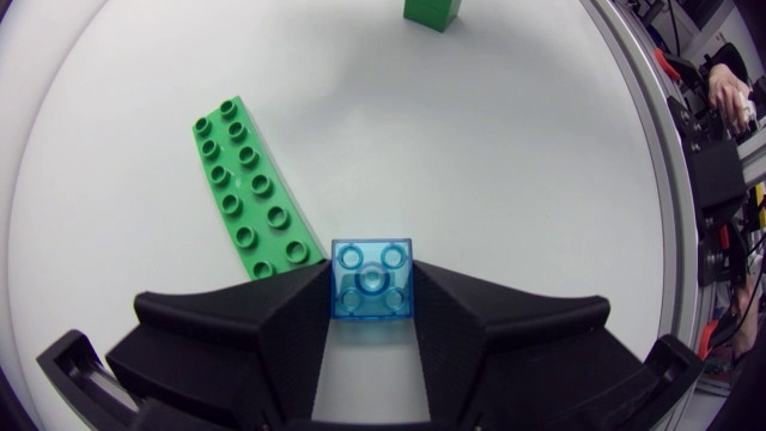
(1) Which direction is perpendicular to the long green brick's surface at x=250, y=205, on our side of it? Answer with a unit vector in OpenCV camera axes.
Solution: x=0.09, y=-0.22, z=-0.97
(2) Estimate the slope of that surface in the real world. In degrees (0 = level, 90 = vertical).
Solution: 3°
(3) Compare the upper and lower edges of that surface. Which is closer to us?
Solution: Lower
